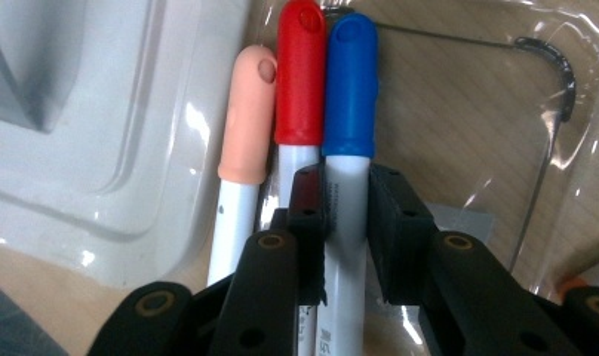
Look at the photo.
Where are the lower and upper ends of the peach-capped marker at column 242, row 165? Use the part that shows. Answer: column 224, row 285 and column 260, row 46
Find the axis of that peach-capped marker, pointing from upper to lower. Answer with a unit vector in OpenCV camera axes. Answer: x=-0.16, y=0.98, z=0.12
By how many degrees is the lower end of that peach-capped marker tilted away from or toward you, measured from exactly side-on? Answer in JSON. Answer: {"direction": "away", "degrees": 7}
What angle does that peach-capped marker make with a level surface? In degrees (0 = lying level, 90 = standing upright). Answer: 4°
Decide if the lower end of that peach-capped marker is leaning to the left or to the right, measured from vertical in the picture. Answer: left
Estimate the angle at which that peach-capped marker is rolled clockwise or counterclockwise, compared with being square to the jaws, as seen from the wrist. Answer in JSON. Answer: {"direction": "CW", "degrees": 10}
